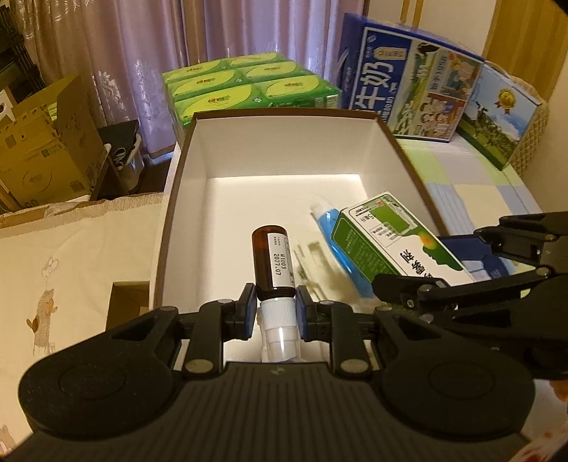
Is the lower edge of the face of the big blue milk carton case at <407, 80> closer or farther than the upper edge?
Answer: Farther
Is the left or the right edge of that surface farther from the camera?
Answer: Right
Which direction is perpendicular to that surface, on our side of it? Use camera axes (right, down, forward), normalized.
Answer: (0.13, 0.83, -0.55)
